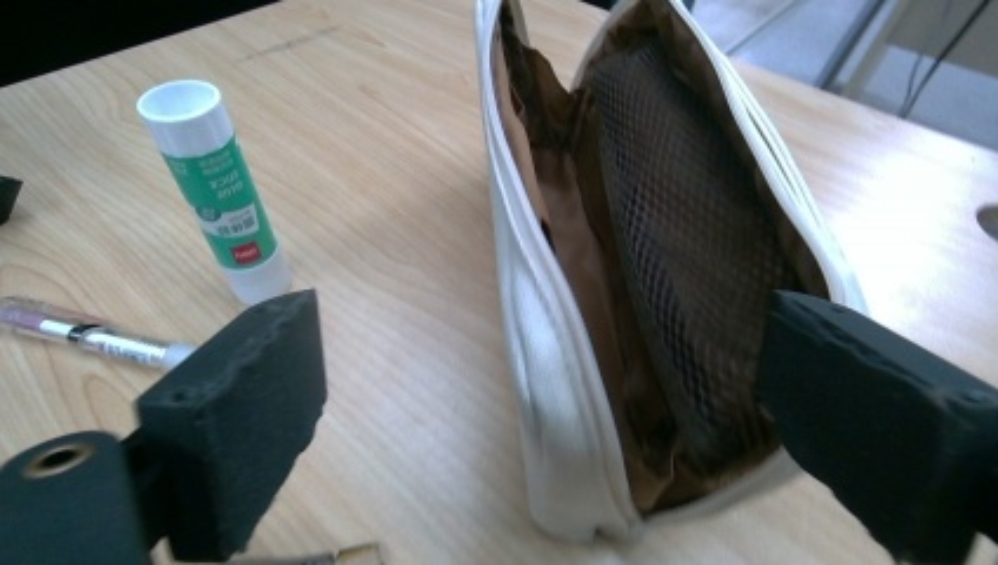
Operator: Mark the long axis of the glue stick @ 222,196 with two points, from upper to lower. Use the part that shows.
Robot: 165,83 and 272,296
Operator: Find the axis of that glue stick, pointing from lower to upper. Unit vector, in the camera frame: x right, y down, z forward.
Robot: [0.02, -0.64, -0.76]
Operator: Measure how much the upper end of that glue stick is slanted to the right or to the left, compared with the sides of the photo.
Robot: to the left by 27 degrees
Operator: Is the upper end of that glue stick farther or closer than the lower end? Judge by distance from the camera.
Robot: closer
